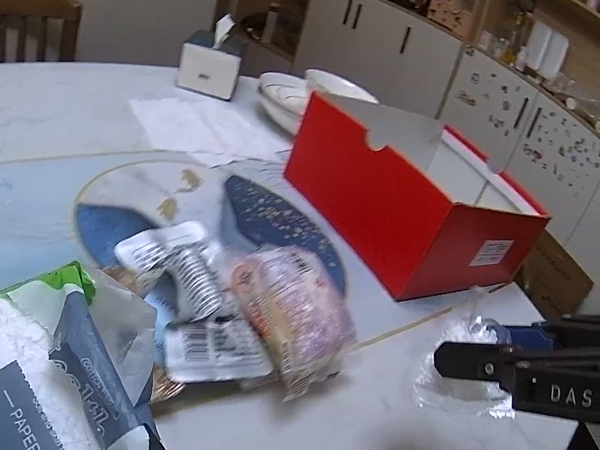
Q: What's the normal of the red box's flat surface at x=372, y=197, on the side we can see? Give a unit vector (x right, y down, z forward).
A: [-0.75, 0.03, -0.66]
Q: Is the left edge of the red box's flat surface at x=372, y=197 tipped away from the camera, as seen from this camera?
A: Yes.
